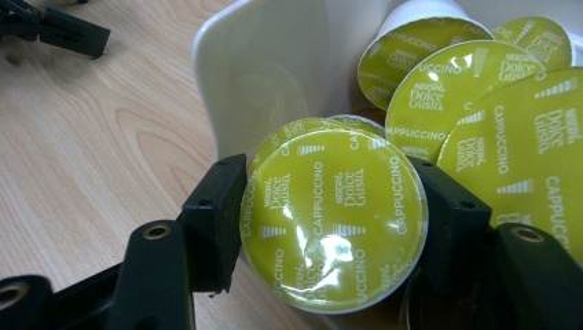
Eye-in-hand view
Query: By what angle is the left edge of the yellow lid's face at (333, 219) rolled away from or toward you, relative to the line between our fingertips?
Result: Away by 11 degrees.
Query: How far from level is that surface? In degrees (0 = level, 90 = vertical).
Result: 19 degrees.
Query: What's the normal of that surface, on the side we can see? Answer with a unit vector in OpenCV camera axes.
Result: [-0.18, -0.25, -0.95]
